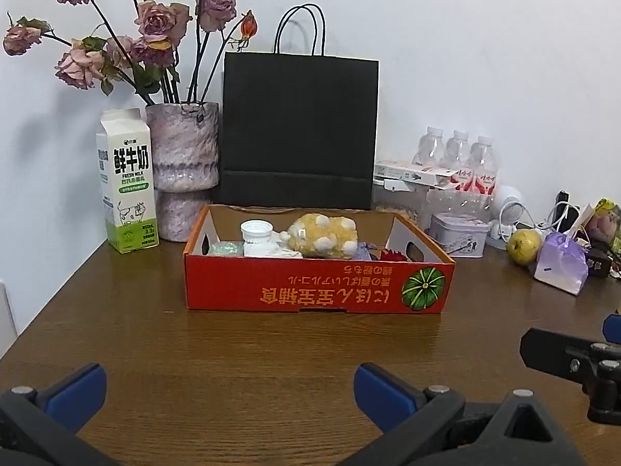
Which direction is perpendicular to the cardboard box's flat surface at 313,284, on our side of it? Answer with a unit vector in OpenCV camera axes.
[0.13, 0.37, -0.92]
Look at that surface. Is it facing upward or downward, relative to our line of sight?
Downward.
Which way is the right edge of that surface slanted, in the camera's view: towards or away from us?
Away from us.
